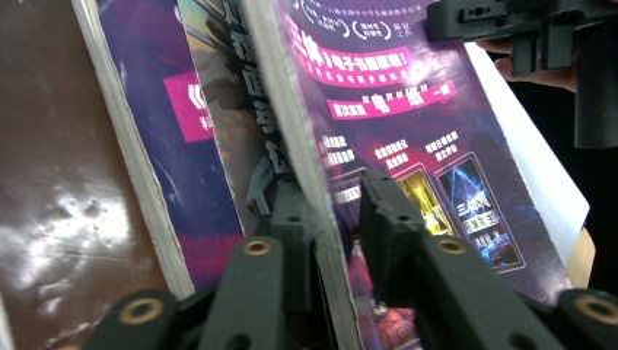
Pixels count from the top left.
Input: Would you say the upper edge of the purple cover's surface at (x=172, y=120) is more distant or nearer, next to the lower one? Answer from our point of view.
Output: more distant
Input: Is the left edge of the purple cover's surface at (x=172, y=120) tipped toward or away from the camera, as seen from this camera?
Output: toward the camera
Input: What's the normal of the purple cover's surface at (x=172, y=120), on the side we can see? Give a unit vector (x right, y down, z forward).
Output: x=0.66, y=-0.42, z=-0.62
